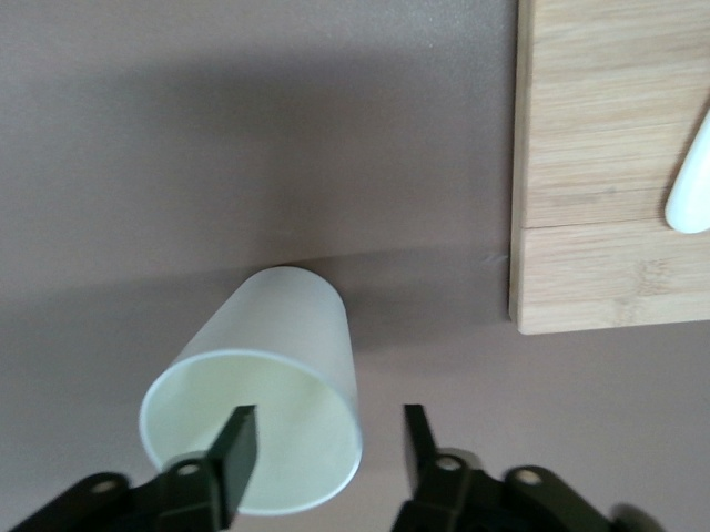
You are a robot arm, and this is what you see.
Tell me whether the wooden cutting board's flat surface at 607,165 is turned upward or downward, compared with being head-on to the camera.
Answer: Downward
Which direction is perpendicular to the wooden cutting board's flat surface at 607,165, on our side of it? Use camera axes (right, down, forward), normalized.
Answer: [-0.03, 0.43, -0.90]
